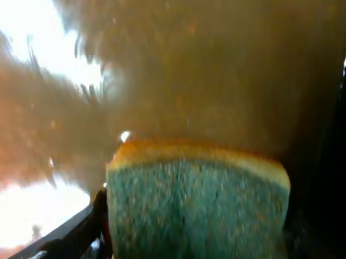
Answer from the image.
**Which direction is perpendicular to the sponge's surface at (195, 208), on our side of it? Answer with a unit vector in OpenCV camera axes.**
[-0.06, 0.17, -0.98]

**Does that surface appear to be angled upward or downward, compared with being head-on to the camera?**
down

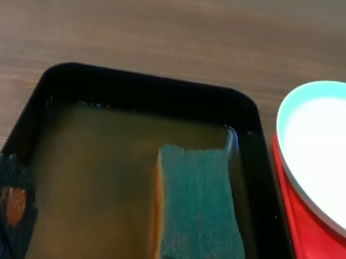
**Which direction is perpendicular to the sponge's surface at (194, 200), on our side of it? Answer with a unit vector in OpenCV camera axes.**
[0.13, -0.71, -0.69]

